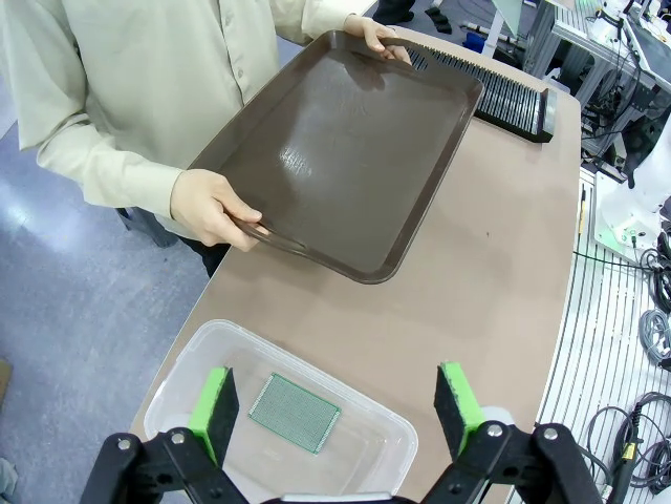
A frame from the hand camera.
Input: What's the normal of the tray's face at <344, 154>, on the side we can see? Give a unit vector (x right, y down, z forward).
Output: (-0.07, -0.40, -0.91)
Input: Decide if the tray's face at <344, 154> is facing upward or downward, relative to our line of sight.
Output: Upward.
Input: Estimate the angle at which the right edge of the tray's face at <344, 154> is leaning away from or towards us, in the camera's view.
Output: Towards us by 4 degrees.
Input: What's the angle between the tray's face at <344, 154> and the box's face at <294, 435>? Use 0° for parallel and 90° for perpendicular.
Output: 5 degrees.
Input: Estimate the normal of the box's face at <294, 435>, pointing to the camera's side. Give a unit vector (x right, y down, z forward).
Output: (0.01, -0.41, -0.91)
